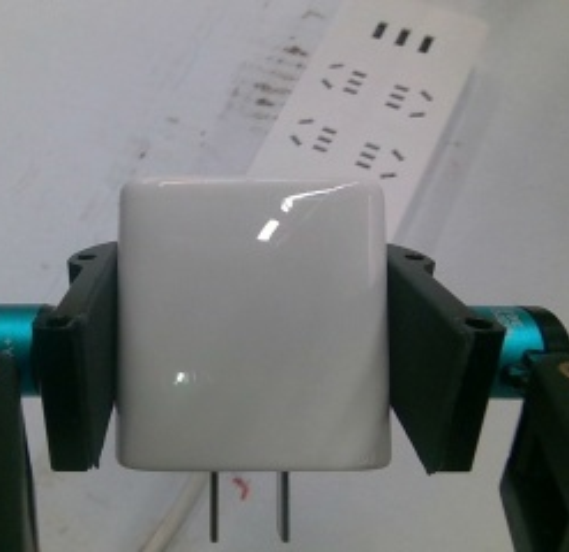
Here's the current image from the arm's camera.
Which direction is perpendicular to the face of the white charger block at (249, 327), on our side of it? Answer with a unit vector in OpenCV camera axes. (0.11, -0.07, -0.99)
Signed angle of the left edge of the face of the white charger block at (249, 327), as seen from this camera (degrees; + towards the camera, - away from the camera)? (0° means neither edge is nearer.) 2
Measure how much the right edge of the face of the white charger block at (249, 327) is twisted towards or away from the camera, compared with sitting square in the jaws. Towards by 3°.
